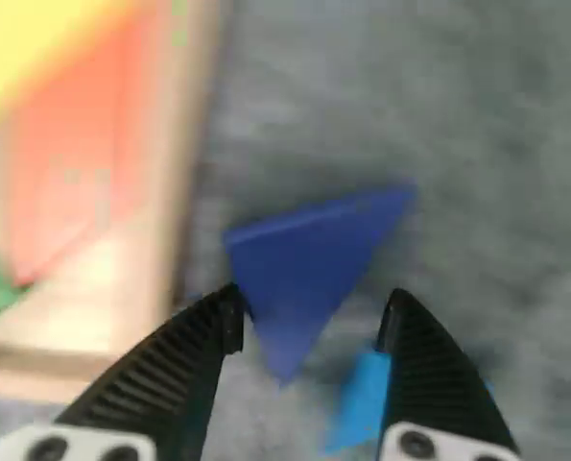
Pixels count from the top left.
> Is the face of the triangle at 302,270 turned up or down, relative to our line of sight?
Down
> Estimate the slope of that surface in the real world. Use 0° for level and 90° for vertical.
4°
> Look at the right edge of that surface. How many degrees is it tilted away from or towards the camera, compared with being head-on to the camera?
0°
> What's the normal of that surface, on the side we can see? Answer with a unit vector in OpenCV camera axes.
x=-0.03, y=0.37, z=-0.93
